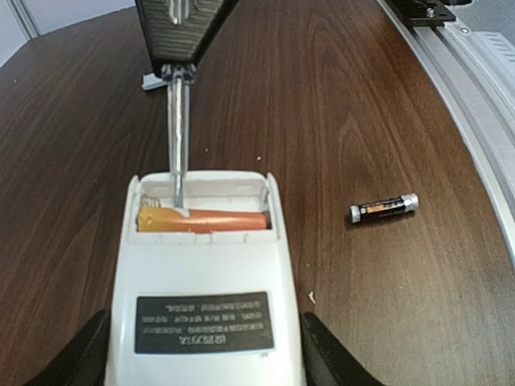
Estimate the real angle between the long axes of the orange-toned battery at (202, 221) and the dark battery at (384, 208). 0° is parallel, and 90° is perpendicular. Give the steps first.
Ends: left (138, 220); right (267, 221)
Axis, right to left (right, down, forward): x=-0.99, y=0.00, z=-0.13
Other ends: right (418, 201); left (350, 215)
Other axis, left to right: x=0.99, y=-0.14, z=-0.05
Result: 13 degrees.
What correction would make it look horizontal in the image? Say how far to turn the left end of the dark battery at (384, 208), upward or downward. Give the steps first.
Ends: left (350, 215); right (418, 201)
Result: Turn it 11 degrees up.
